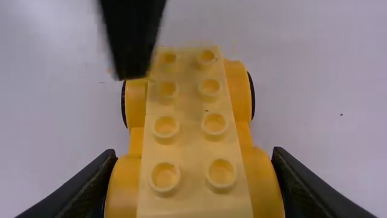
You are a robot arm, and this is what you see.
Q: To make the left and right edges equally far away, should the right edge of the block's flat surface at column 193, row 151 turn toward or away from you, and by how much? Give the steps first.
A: Normal (right, down, forward): (-0.02, -0.56, -0.83)
Result: Turn it 1° away from me
